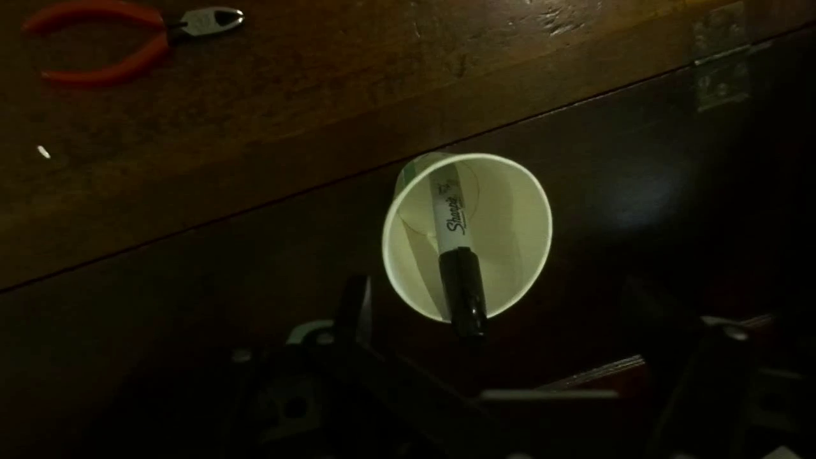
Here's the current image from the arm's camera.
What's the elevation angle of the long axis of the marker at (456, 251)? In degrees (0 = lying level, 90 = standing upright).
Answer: 56°
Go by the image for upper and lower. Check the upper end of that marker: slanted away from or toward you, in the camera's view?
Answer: away
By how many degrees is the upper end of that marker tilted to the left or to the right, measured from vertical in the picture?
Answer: 9° left
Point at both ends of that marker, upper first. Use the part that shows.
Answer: (444, 165) and (469, 338)
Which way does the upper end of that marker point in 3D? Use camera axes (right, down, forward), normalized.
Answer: [-0.06, -0.78, 0.63]
